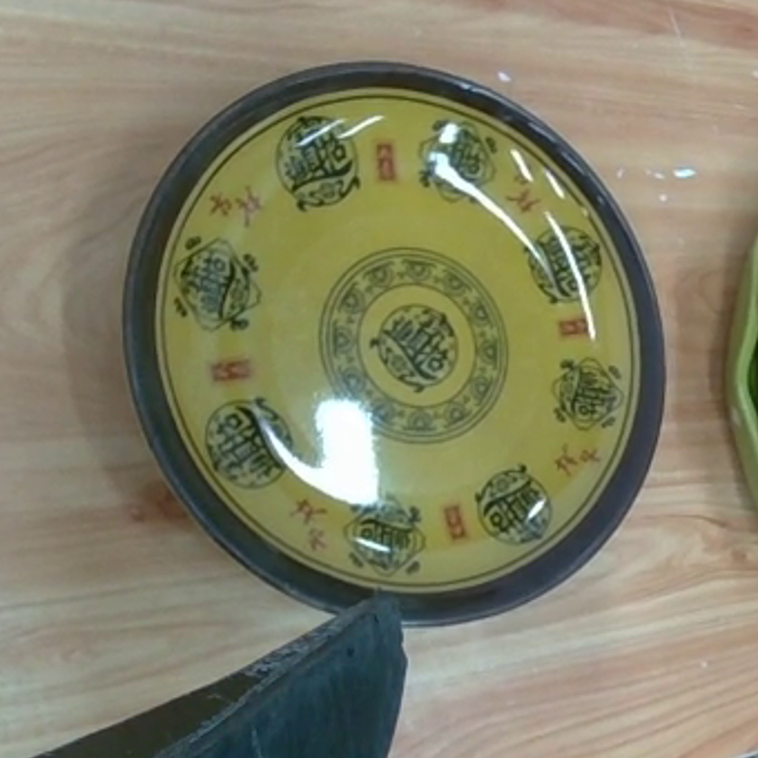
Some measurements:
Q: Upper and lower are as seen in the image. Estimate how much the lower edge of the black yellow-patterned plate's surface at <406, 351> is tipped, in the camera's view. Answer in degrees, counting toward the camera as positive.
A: 7
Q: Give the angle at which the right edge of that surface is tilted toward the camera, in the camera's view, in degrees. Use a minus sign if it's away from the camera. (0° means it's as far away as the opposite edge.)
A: -21
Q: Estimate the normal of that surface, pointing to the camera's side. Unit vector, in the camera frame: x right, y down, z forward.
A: [0.32, -0.09, -0.94]
